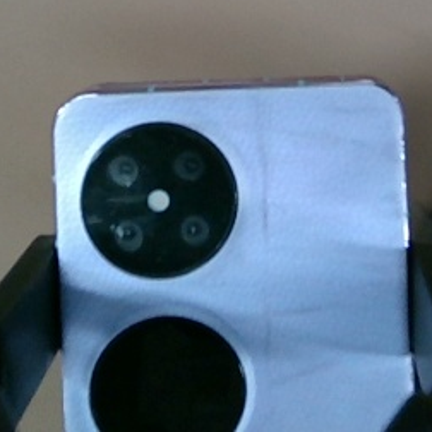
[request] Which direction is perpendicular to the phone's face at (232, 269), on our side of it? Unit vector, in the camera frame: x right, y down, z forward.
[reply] (-0.03, 0.22, -0.98)
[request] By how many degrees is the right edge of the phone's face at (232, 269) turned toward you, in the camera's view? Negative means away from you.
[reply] 1
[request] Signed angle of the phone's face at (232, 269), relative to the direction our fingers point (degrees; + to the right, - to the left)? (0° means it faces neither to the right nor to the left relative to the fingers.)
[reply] 4
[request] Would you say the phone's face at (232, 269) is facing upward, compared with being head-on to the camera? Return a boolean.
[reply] false
